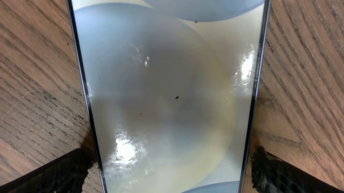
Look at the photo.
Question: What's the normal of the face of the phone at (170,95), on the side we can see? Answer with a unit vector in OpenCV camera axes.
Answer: (0.02, 0.32, -0.95)

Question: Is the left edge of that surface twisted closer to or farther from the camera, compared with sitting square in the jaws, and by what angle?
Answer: 1 degree closer

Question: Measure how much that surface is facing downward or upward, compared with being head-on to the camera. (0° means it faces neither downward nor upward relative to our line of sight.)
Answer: 18 degrees down

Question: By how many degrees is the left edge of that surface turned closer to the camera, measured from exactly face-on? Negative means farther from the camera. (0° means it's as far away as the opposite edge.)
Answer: 0

